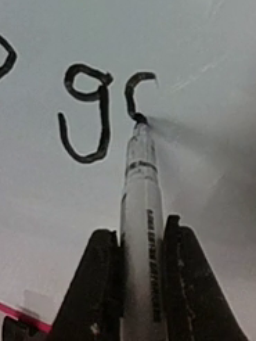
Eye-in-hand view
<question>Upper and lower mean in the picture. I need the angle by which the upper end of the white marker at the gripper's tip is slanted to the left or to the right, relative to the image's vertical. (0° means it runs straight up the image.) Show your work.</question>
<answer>Ends: upper (142, 121); lower (142, 340)
Result: 0 degrees</answer>
